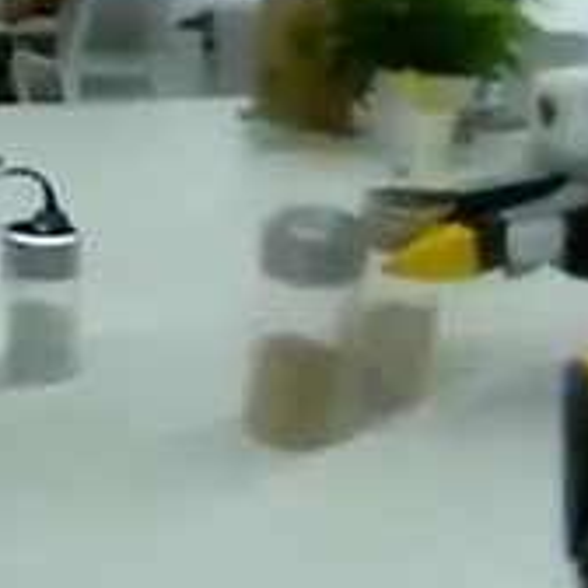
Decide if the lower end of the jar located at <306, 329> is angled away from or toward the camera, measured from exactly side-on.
Away.

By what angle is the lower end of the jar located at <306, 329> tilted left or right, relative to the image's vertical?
4 degrees left.

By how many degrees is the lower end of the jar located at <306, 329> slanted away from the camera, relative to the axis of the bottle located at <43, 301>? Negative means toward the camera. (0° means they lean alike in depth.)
3

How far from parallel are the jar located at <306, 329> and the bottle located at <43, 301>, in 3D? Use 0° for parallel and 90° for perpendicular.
4 degrees.

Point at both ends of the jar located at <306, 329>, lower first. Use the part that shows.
<297, 450> and <313, 206>

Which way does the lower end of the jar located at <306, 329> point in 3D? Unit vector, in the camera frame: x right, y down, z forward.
[-0.04, 0.91, 0.42]

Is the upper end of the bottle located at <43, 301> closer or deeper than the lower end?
Closer.

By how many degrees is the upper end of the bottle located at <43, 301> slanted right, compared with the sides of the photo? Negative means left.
-1

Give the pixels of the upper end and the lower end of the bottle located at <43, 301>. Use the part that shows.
<42, 218> and <45, 383>

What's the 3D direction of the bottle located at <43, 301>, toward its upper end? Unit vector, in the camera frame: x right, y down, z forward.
[0.08, -0.93, -0.37]

